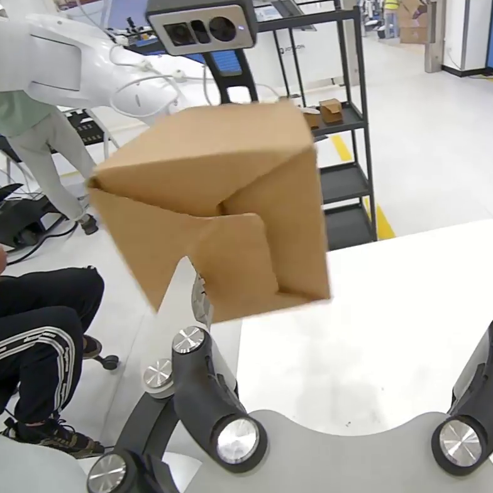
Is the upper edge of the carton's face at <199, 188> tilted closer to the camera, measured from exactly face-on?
Yep.
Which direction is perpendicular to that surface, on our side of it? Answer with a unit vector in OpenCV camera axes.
[-0.06, 0.51, -0.86]
